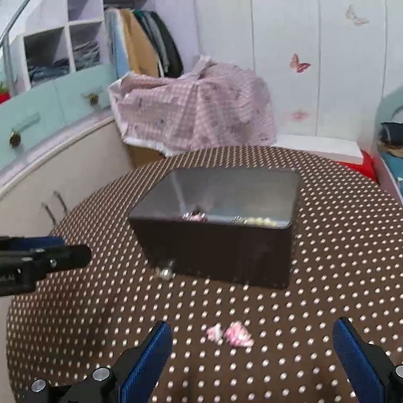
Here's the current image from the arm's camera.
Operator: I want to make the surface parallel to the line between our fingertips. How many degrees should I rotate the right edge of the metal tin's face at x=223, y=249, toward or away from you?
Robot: turn it away from me by 15 degrees
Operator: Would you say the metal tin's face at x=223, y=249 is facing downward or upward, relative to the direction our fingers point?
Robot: downward
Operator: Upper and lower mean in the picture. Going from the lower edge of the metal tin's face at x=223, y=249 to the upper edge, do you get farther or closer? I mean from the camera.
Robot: closer
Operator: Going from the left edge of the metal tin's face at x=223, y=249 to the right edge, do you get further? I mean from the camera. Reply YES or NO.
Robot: NO
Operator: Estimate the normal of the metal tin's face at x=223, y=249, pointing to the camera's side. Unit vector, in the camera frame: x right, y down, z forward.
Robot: (-0.40, 0.54, -0.74)
